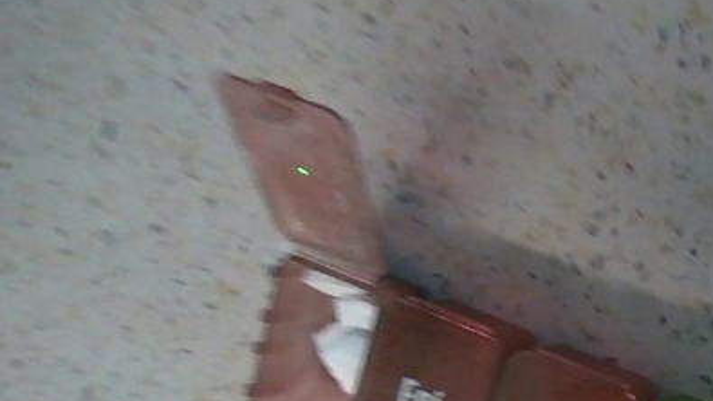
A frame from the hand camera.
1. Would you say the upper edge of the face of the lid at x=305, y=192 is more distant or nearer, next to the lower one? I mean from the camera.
nearer
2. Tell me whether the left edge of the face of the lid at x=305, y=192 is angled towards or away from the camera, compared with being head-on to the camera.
away
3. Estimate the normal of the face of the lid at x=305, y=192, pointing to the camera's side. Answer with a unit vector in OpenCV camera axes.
(-0.58, 0.64, -0.51)
